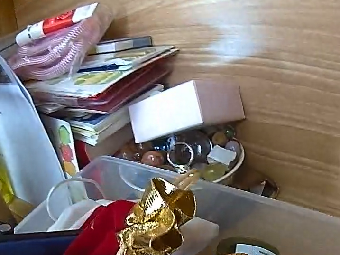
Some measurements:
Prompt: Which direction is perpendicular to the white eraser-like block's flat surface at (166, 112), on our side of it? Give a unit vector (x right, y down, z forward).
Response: (-0.62, 0.15, -0.77)

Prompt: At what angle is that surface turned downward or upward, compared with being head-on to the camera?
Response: down by 8°

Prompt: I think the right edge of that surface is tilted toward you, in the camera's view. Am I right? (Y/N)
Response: Y

